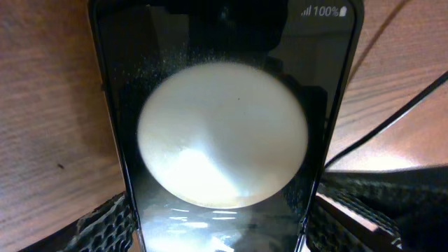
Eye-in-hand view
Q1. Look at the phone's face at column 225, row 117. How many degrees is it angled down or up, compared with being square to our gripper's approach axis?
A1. Up by 1°.

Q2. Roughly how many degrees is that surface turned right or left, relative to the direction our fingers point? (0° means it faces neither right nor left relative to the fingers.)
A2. Right by 1°.

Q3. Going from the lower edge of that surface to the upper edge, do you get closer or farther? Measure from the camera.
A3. Closer.

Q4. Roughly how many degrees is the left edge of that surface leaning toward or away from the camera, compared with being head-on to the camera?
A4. Toward the camera by 1°.

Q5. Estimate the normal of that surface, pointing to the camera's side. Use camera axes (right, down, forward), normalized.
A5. (0.01, 0.42, -0.91)

